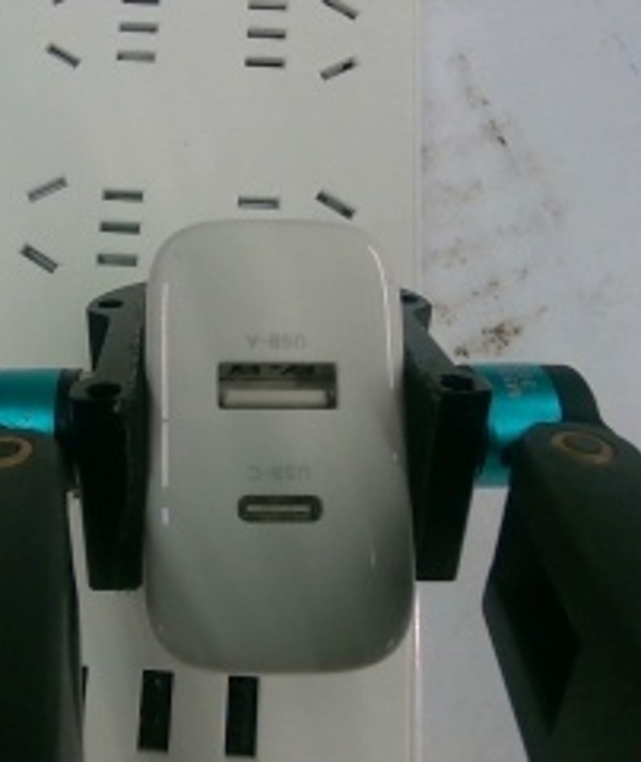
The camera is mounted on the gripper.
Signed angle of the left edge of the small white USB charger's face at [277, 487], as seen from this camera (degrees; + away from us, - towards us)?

-3

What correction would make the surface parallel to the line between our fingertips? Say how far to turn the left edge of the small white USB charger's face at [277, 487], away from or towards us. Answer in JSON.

{"turn": "towards", "degrees": 4}

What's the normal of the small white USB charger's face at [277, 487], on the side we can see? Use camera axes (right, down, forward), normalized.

[0.10, -0.15, -0.98]

